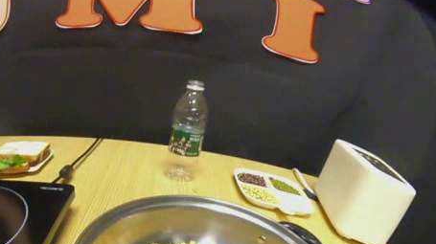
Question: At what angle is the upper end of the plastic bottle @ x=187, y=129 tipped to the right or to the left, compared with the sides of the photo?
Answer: right by 11 degrees

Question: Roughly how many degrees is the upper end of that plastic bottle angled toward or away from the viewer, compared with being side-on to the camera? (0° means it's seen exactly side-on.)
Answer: toward by 7 degrees

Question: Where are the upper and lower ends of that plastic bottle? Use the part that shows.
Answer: x=197, y=80 and x=177, y=179

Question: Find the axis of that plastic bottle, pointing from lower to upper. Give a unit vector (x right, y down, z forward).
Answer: x=0.22, y=-0.97, z=-0.06

